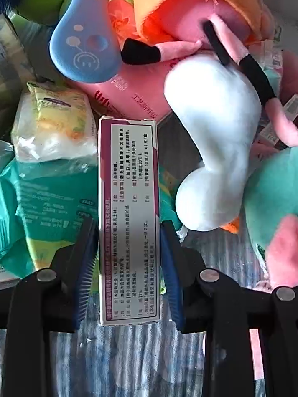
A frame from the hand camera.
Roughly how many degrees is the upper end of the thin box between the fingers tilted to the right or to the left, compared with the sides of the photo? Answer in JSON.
{"direction": "left", "degrees": 1}
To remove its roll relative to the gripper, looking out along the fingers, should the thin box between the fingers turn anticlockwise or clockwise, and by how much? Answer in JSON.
{"turn": "clockwise", "degrees": 2}
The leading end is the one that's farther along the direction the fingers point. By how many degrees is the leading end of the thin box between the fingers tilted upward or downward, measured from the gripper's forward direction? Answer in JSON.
{"direction": "up", "degrees": 61}
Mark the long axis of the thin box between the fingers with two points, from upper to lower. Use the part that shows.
126,116 and 131,325
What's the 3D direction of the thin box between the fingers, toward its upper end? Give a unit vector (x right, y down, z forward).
[-0.04, -0.99, 0.09]
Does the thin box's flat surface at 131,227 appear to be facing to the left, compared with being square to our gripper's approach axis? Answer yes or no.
no
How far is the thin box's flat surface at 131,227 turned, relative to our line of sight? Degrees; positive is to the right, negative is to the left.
11
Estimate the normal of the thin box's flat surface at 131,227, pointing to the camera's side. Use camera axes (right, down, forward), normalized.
[0.25, -0.10, -0.96]
